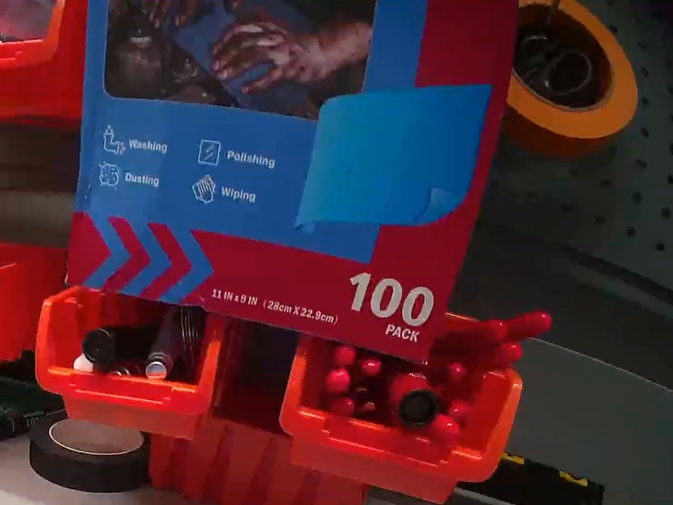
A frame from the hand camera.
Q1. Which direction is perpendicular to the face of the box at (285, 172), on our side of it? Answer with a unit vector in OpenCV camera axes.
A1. (-0.02, 0.12, -0.99)

